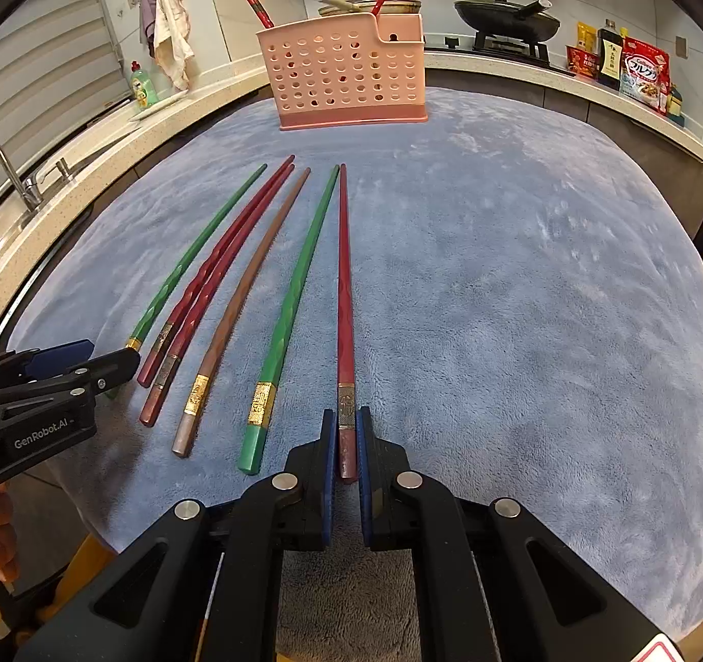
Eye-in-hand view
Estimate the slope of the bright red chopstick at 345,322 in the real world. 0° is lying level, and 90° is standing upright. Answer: 0 degrees
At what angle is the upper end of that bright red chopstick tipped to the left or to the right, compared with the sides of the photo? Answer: 1 degree left
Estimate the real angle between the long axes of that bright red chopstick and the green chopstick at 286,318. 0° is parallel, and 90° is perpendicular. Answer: 8 degrees
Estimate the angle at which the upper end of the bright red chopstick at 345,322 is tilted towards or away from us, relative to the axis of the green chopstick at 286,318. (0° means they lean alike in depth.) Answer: 1 degree away
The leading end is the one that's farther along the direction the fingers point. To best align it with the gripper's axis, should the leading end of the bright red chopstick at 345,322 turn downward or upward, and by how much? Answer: Turn it 42 degrees down
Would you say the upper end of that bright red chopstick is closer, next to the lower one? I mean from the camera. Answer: No
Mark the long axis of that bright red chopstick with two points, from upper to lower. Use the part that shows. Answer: 343,163 and 347,482
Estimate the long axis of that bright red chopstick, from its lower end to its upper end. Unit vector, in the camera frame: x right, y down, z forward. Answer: [-0.02, -0.82, 0.58]
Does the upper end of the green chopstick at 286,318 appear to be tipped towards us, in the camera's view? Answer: No
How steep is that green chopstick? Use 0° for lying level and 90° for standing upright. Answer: 1 degree
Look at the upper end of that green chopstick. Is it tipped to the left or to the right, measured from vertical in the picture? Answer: Right
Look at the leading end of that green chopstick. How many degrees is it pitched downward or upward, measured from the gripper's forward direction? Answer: 42 degrees up
